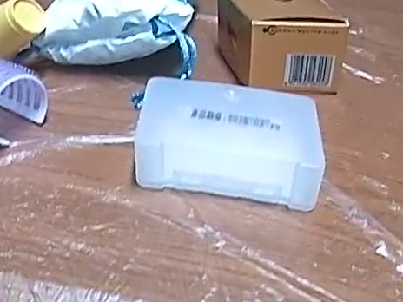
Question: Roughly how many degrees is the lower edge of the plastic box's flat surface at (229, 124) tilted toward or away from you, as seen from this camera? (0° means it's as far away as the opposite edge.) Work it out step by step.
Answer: Normal (right, down, forward): (0.05, -0.75, -0.65)
Result: Toward by 52°.

